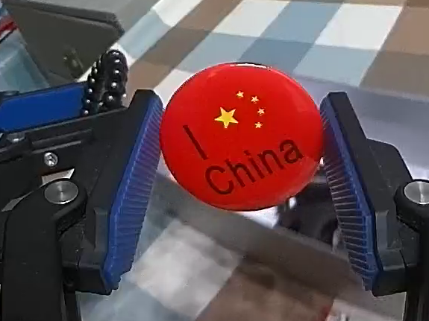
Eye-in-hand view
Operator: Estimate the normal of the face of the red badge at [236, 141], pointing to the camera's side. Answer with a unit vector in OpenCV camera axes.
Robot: x=-0.10, y=0.35, z=-0.93
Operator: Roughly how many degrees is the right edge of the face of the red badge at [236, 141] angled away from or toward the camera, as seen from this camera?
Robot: toward the camera by 3°
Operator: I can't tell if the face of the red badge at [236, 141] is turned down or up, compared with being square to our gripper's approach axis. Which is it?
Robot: up
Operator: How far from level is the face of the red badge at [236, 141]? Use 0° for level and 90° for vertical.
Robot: 62°
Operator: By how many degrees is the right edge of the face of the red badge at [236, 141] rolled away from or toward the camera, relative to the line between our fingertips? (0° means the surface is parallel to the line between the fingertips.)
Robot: toward the camera by 2°
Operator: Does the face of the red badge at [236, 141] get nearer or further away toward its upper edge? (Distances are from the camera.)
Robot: nearer
